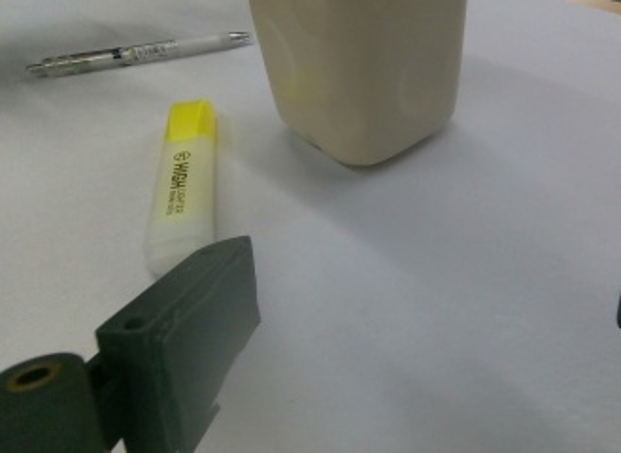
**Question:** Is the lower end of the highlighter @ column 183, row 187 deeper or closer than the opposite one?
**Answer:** Closer.

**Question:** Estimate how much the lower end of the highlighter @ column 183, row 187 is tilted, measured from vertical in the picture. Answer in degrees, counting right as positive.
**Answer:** -9

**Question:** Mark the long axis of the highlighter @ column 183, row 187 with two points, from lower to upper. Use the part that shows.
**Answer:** column 170, row 275 and column 197, row 98

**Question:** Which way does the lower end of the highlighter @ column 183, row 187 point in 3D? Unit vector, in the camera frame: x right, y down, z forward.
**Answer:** [0.11, 0.69, -0.71]

